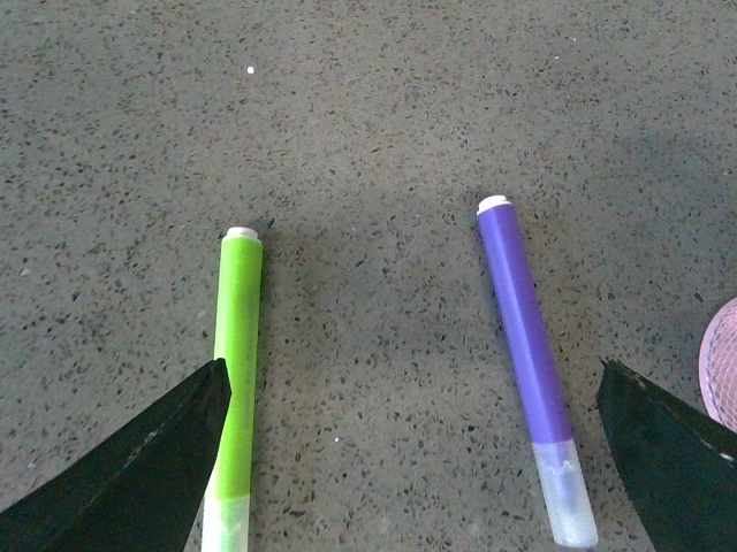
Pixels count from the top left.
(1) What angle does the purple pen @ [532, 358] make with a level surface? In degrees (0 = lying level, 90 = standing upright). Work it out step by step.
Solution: Ends: upper [491, 196]; lower [579, 547]
Axis, lower to upper (right, down, forward): x=-0.17, y=-0.95, z=0.25
Up: x=0.06, y=-0.29, z=-0.95
Result: 2°.
